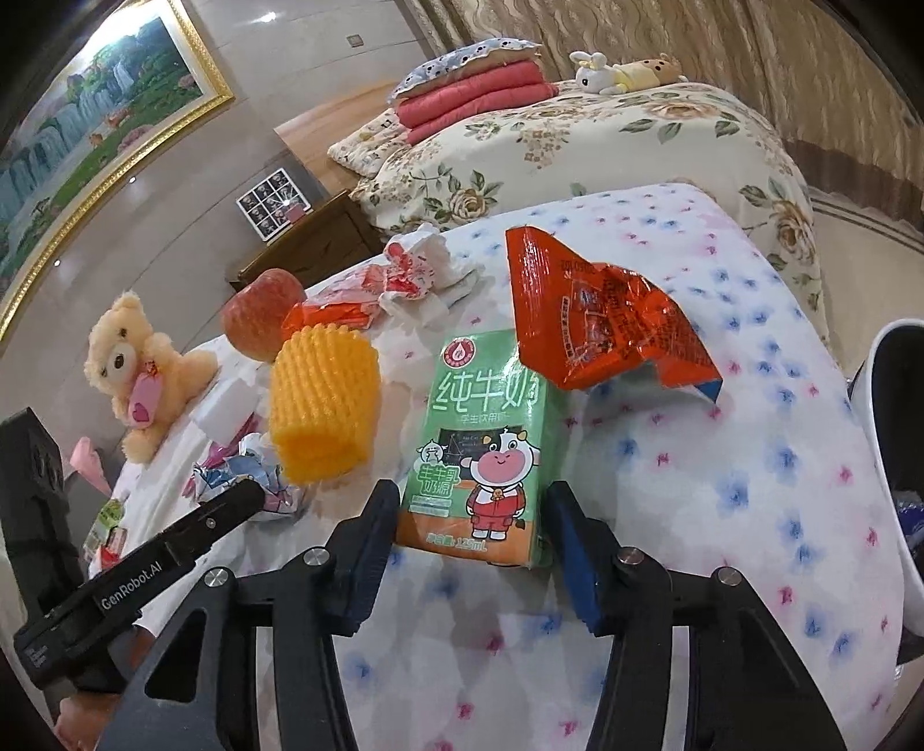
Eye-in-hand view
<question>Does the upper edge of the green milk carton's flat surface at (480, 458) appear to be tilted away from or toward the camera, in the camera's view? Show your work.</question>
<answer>Normal (right, down, forward): [-0.42, -0.55, -0.72]
Result: away</answer>
